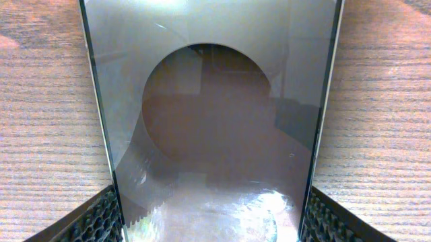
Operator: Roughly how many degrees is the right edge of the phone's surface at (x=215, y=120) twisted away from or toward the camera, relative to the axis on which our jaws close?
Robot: 2 degrees toward the camera.
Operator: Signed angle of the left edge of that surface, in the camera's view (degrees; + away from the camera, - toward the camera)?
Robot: 3
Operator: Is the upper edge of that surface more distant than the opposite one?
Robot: No.
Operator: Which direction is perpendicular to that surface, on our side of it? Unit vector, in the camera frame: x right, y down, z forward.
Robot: x=-0.05, y=0.34, z=-0.94
